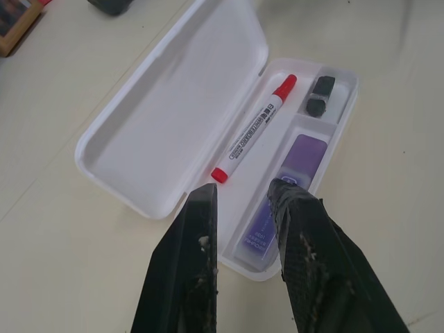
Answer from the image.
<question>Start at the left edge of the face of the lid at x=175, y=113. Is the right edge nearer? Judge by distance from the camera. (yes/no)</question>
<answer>No</answer>
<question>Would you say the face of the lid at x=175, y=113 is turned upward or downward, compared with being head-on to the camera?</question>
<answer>Down</answer>
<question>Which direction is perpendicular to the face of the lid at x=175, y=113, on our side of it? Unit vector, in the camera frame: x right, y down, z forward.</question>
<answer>[0.71, 0.28, -0.65]</answer>
